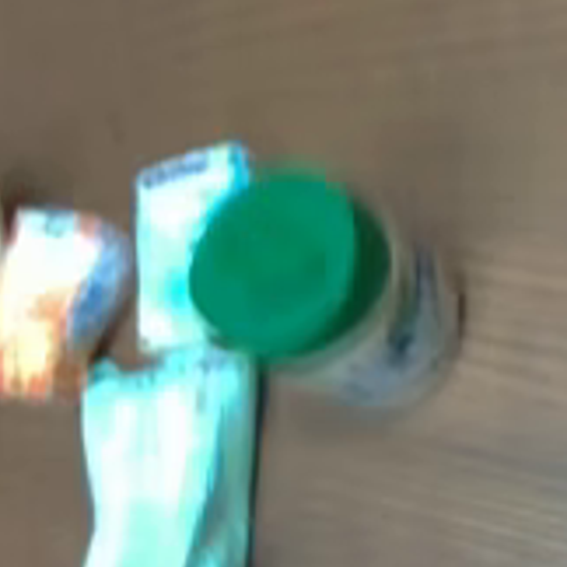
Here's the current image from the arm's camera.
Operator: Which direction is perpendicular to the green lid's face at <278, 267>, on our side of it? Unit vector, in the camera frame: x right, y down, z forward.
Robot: x=-0.55, y=-0.27, z=-0.79
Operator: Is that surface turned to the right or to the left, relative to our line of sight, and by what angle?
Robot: to the left by 35 degrees
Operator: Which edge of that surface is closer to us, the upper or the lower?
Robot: the lower edge
